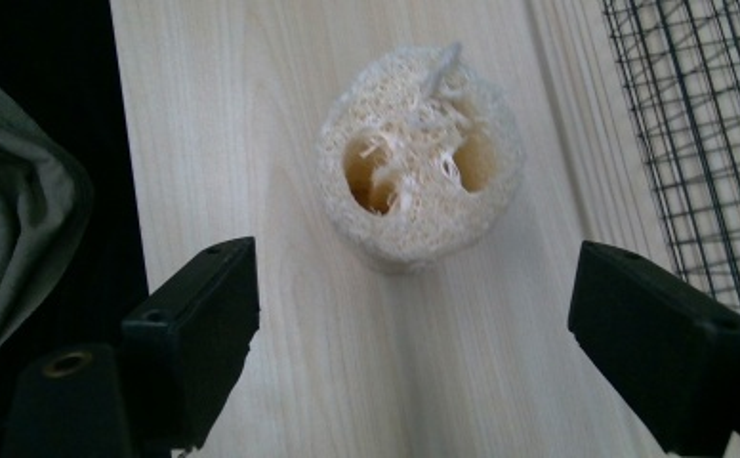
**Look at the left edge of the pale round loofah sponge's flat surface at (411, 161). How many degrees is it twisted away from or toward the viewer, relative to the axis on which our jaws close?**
away by 1 deg

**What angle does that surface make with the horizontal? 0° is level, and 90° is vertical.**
10 deg

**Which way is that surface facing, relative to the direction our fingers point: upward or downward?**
up

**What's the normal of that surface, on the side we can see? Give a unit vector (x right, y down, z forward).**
(-0.01, 0.07, -1.00)

